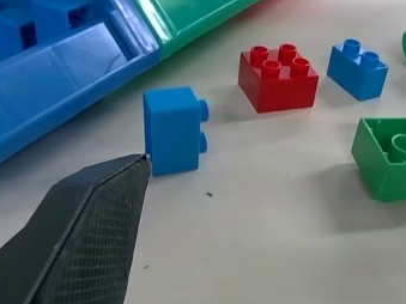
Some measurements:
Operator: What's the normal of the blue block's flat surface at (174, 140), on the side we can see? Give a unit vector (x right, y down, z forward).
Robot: [0.20, 0.54, -0.82]
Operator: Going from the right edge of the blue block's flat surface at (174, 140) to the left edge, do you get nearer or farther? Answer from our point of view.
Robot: Nearer.
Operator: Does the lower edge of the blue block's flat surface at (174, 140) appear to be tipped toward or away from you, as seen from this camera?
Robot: Away.
